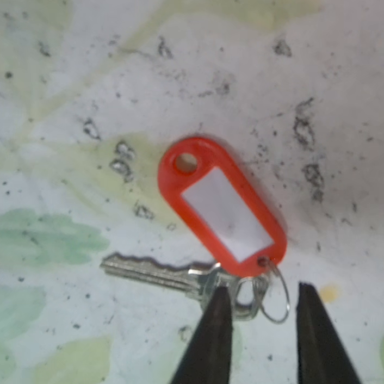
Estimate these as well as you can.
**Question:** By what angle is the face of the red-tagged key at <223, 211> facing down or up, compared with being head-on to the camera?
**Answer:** 39 degrees down

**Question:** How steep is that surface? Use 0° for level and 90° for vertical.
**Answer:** 1 degree

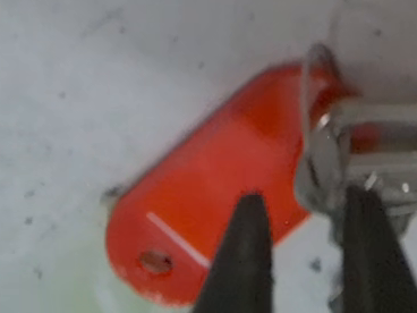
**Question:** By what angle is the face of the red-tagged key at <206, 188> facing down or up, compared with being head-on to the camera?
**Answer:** 42 degrees down

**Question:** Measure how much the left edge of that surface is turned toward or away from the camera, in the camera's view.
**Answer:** 16 degrees away from the camera

